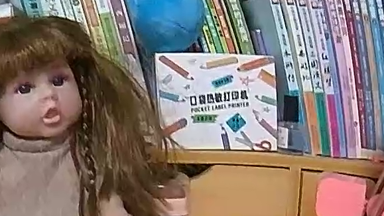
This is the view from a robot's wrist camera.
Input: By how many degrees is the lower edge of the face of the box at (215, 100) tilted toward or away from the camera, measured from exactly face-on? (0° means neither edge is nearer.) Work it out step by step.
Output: Normal (right, down, forward): x=0.16, y=-0.01, z=-0.99
Result: toward the camera by 1°
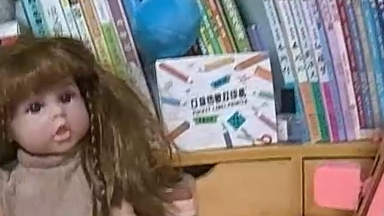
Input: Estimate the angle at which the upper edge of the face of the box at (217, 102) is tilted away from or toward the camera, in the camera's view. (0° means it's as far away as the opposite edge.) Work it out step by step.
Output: Normal (right, down, forward): x=0.14, y=0.01, z=-0.99
Result: 0°
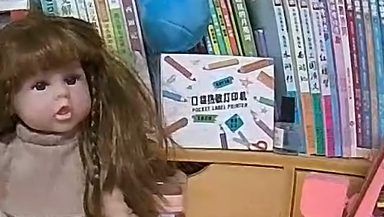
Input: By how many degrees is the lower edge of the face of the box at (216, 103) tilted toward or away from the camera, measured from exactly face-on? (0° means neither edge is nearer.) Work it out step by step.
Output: Normal (right, down, forward): x=0.14, y=0.02, z=-0.99
Result: away from the camera by 1°
